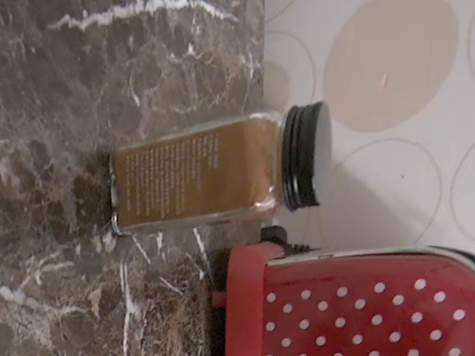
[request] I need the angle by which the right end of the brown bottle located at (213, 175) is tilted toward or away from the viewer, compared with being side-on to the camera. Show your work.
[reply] Ends: right (330, 153); left (111, 193)
Axis, left to right (right, down, forward): (0.96, -0.08, -0.28)
Result: 19 degrees toward.
